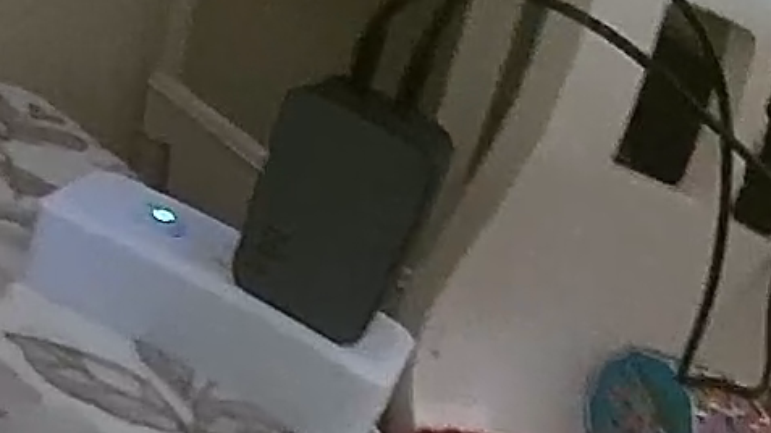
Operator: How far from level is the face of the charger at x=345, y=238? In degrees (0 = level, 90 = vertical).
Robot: 87 degrees
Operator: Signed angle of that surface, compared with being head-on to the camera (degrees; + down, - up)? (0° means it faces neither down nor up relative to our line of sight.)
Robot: 19
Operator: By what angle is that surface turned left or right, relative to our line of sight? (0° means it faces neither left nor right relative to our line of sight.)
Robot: 15 degrees left
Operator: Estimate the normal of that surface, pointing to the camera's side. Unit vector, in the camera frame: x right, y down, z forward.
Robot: (-0.22, 0.28, -0.93)
